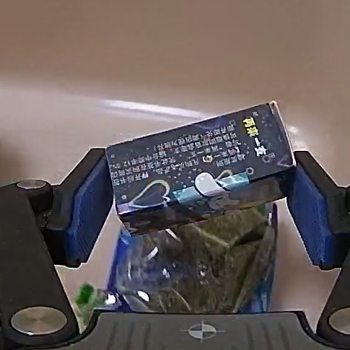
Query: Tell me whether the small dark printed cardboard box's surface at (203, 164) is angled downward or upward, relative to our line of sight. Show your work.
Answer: Normal (right, down, forward): [-0.14, -0.40, -0.91]
Result: Up
